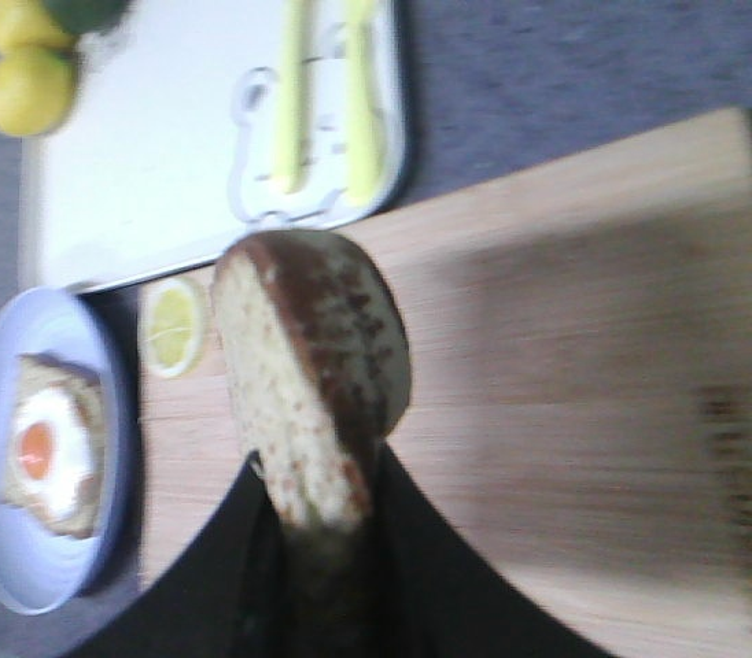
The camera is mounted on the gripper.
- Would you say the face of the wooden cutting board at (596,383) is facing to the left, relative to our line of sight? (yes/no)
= yes
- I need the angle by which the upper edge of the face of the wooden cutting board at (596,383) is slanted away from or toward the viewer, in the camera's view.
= 4 deg away
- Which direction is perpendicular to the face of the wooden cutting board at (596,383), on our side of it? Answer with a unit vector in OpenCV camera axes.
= [-0.61, -0.13, -0.78]
